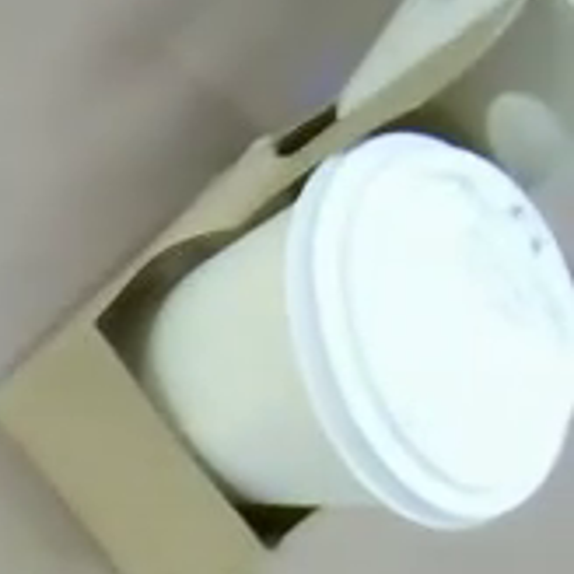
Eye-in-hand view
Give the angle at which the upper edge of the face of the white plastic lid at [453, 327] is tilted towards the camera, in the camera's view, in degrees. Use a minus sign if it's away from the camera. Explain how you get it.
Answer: Normal (right, down, forward): x=0.56, y=-0.19, z=-0.81
Result: -12
